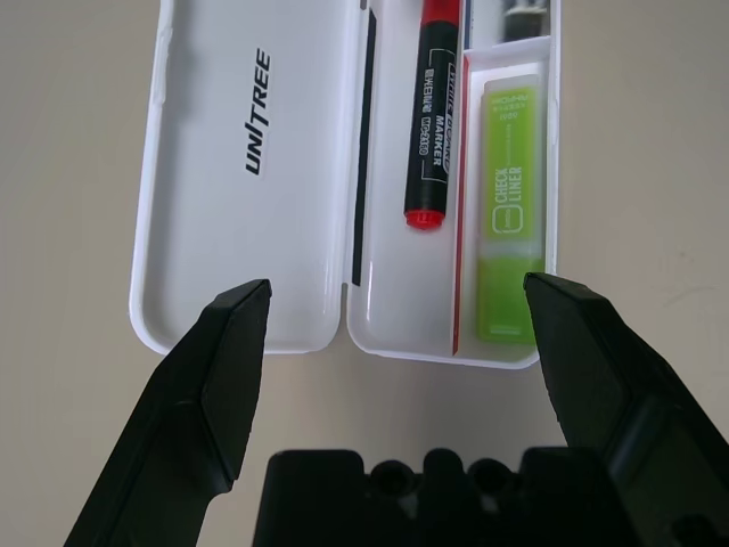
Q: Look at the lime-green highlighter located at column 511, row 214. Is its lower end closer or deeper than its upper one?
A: closer
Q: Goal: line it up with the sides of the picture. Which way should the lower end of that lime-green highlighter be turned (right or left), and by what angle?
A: turn it right by 4°
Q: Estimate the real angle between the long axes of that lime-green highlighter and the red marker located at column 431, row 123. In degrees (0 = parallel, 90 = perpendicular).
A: 0°
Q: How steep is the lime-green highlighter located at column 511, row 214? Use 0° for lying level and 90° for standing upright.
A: 1°
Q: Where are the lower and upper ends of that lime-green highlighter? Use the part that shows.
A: column 501, row 342 and column 521, row 75
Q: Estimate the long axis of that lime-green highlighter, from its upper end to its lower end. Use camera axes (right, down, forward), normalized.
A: (-0.11, 0.99, -0.10)
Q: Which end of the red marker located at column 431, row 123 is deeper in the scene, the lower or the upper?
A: upper
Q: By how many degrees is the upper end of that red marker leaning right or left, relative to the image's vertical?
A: right by 5°
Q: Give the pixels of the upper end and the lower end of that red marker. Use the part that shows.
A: column 443, row 0 and column 421, row 229
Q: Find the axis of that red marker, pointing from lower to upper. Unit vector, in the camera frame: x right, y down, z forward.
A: (0.11, -0.99, 0.10)
